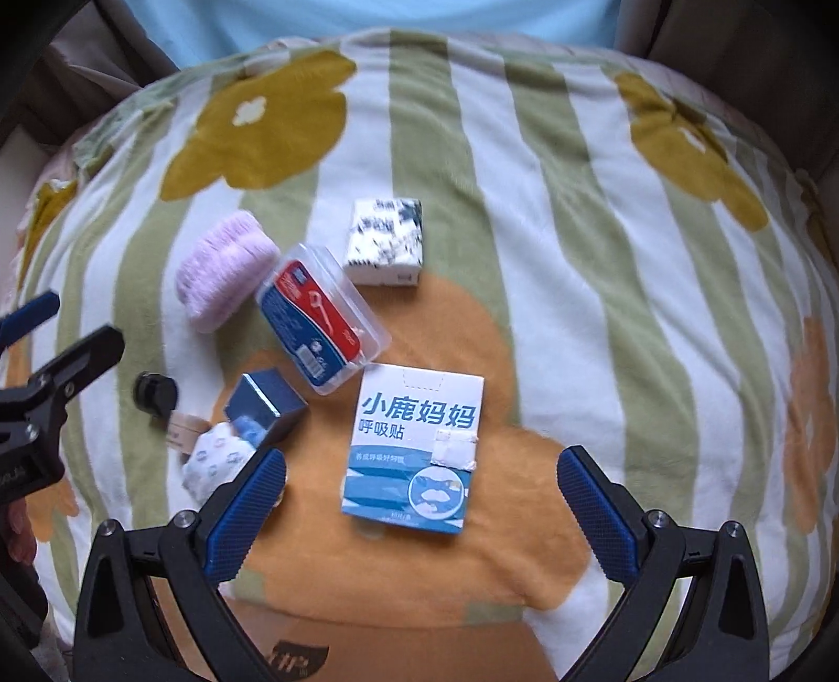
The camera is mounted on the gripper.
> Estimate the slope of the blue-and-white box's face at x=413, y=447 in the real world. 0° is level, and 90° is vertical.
4 degrees
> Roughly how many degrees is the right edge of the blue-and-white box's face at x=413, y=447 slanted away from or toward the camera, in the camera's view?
toward the camera by 5 degrees
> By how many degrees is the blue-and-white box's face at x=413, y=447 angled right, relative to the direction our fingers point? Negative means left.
-5
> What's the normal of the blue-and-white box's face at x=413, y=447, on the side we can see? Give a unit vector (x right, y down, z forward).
x=-0.07, y=-0.34, z=-0.94
